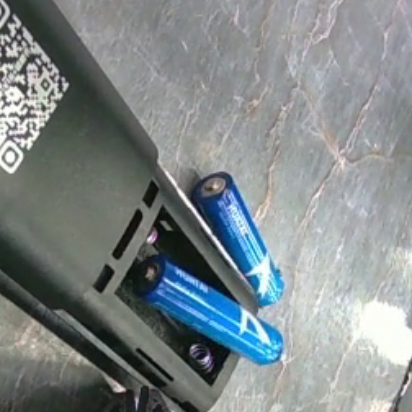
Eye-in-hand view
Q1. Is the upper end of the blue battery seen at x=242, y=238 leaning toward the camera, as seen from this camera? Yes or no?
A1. Yes.

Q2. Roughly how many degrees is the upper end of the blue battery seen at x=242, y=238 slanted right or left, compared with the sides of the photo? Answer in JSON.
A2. {"direction": "left", "degrees": 30}

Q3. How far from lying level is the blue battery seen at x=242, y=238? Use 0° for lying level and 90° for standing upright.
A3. 8 degrees.

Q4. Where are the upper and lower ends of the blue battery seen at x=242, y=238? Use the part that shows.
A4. x=206, y=177 and x=277, y=300

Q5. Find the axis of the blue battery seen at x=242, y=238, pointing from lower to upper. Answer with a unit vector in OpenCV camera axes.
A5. (-0.45, -0.75, -0.49)

